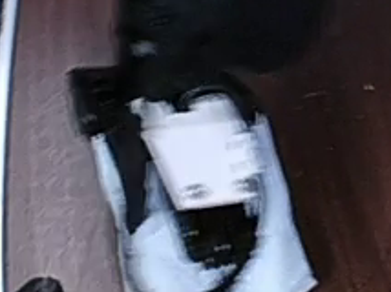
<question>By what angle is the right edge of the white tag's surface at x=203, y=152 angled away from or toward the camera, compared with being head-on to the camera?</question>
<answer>2 degrees away from the camera</answer>
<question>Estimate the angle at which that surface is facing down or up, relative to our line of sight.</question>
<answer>43 degrees up</answer>
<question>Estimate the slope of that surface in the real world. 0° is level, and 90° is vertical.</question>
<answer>25 degrees</answer>
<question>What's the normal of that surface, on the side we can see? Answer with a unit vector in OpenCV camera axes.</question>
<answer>[0.02, -0.69, -0.72]</answer>
